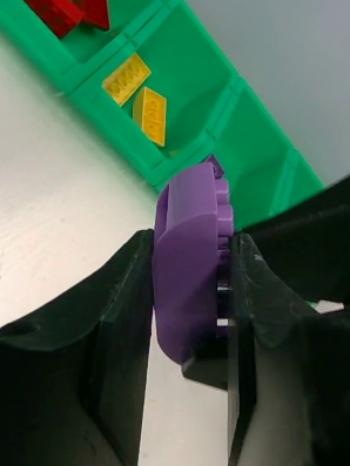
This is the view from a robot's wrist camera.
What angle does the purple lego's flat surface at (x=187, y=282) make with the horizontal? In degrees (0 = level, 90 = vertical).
65°.

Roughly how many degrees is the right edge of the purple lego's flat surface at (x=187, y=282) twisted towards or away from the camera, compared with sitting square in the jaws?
4° towards the camera.

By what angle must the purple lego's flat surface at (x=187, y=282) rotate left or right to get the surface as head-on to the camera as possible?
Turn it 7° right.

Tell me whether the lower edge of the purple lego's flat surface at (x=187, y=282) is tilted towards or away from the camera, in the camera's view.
Away from the camera.

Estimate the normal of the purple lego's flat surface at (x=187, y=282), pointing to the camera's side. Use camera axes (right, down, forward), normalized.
x=-0.12, y=0.46, z=-0.88

